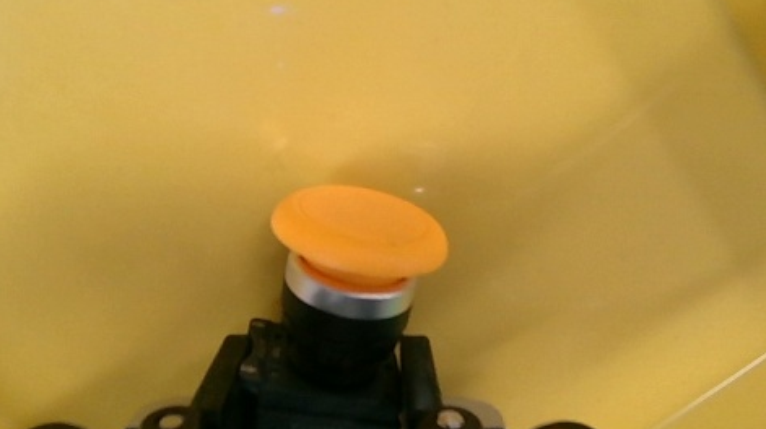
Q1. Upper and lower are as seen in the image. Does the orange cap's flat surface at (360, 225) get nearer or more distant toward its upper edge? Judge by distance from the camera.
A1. More distant

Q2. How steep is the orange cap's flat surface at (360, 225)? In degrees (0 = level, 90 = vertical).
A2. 79°

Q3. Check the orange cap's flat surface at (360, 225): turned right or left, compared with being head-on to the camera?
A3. Right

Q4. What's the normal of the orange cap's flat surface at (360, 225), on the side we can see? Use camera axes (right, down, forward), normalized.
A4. x=0.15, y=-0.85, z=-0.51

